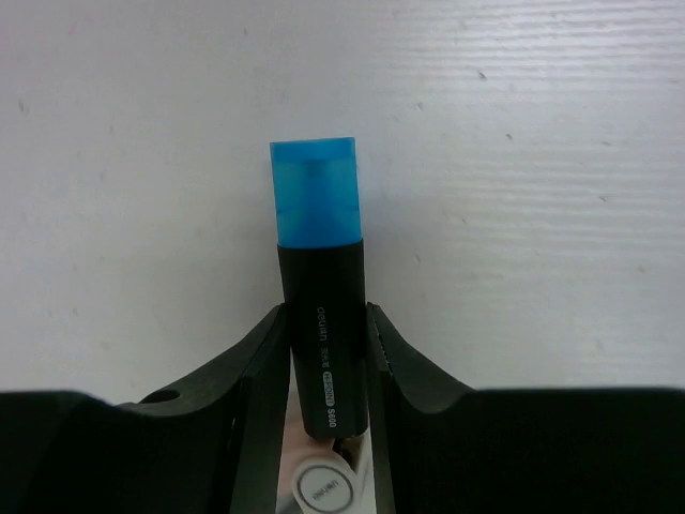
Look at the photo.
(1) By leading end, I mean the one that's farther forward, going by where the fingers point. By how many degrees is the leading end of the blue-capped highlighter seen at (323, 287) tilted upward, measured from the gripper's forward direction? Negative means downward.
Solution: 55
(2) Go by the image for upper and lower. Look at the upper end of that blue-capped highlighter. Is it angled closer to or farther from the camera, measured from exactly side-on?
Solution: Closer to the camera.
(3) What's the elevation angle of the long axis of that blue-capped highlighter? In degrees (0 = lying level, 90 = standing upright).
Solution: 1 deg.
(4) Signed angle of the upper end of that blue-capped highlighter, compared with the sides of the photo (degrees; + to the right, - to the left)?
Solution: -4
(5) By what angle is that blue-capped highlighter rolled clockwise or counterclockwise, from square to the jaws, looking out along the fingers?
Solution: 3 deg counterclockwise.
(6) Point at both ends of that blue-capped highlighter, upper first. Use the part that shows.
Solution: (313, 140) and (334, 439)
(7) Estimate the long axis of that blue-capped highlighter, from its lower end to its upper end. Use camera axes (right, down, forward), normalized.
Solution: (-0.06, -0.97, -0.25)
